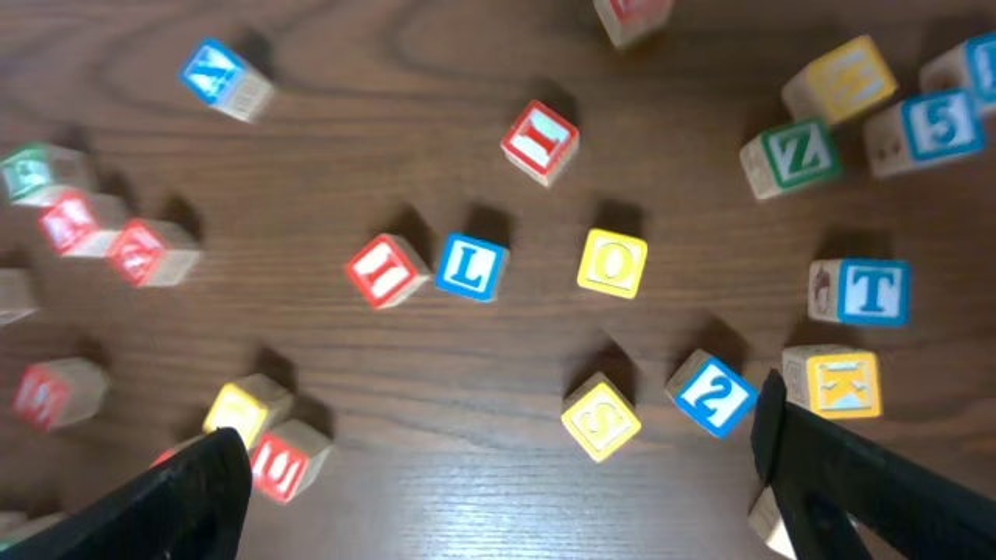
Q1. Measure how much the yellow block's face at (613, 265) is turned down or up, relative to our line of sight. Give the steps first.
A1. Normal (right, down, forward): x=-0.14, y=0.04, z=-0.99
Result: Down by 1°.

